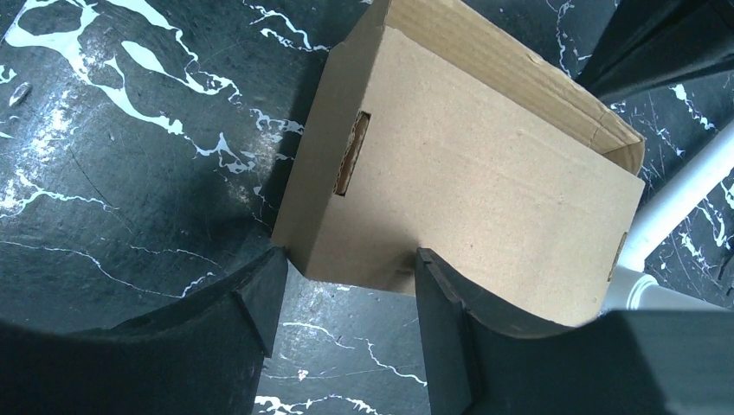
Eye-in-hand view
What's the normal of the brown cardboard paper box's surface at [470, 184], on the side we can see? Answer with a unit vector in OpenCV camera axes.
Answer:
(0.42, 0.18, -0.89)
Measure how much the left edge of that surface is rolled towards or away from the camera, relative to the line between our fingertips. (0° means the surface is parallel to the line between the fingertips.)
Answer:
24 deg towards.
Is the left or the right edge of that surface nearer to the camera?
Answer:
Left.
